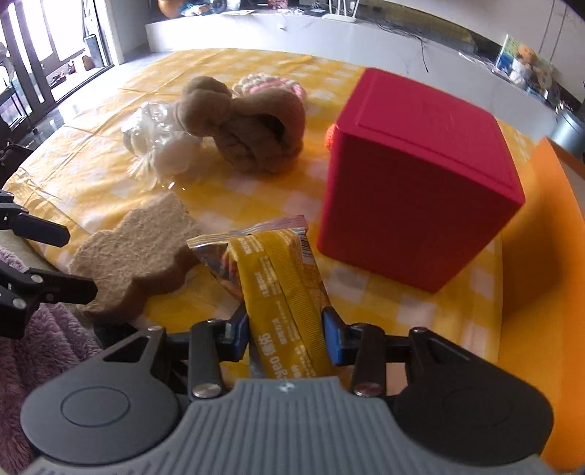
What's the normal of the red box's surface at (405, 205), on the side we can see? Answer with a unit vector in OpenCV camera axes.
(-0.37, 0.76, -0.54)

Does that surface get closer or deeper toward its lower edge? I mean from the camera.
Deeper.

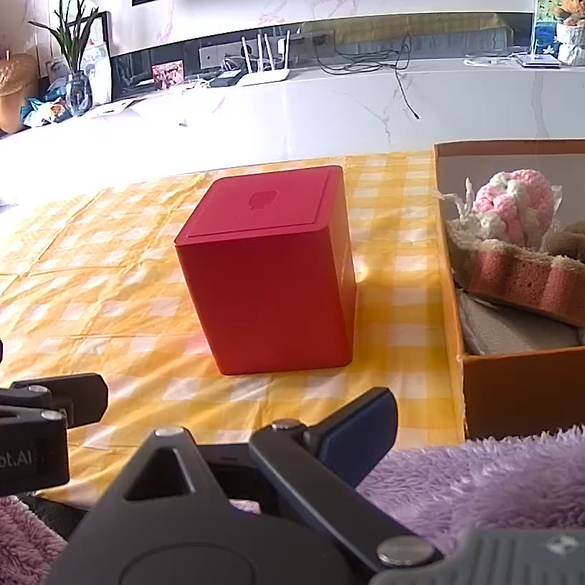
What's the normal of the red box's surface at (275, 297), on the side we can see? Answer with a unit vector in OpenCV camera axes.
(-0.13, 0.55, -0.82)

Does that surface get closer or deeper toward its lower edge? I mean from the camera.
Deeper.

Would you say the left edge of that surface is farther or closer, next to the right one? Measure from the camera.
Farther.

